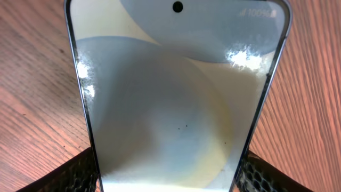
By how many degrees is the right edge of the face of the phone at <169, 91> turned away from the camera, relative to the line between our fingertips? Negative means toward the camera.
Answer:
-1
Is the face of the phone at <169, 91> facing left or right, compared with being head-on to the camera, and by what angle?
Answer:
Left by 2°
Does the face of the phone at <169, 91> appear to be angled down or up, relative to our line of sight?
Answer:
Down
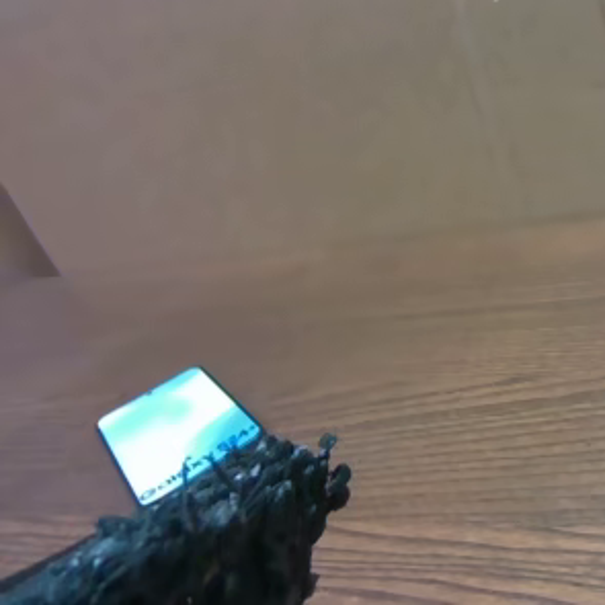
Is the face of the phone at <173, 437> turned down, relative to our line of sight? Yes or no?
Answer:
No
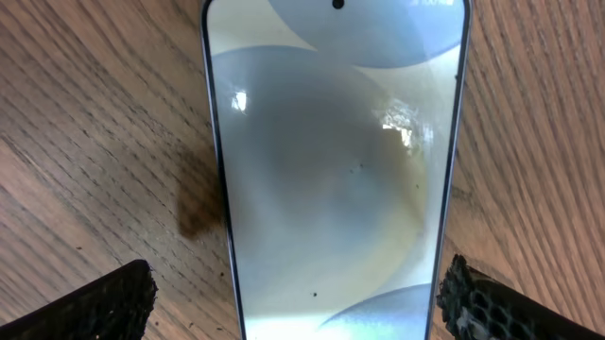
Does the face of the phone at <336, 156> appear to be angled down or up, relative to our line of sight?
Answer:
Down
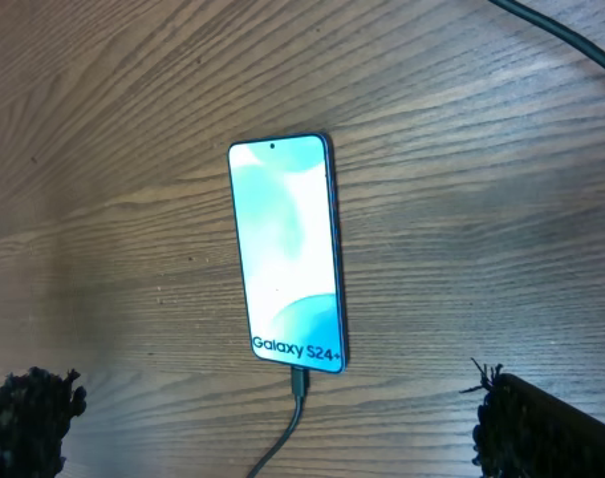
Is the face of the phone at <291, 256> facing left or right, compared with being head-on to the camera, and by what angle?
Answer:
Left by 30°
